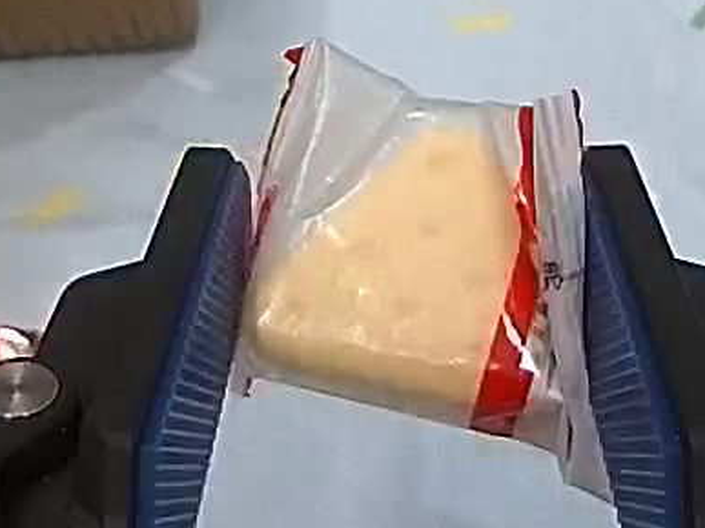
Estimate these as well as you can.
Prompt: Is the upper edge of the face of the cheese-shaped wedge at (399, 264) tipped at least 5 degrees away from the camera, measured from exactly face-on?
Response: Yep.

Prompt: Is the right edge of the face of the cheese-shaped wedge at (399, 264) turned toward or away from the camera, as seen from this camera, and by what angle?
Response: 7 degrees toward.

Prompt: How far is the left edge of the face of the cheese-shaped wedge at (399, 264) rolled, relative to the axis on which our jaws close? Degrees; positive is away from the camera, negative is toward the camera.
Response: 6

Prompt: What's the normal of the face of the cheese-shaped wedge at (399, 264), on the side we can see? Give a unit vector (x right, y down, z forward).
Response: (-0.14, -0.44, -0.89)

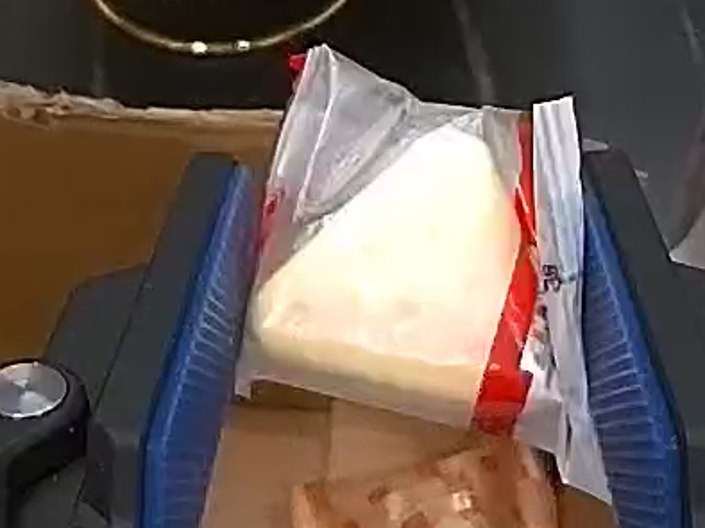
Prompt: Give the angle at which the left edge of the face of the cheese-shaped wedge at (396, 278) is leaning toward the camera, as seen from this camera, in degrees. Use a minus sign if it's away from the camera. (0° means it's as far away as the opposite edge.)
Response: -8

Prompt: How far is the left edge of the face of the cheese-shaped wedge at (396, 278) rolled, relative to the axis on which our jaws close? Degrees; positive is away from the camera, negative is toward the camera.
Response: 7

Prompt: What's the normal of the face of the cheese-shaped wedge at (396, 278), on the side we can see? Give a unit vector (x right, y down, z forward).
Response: (-0.16, -0.34, -0.93)

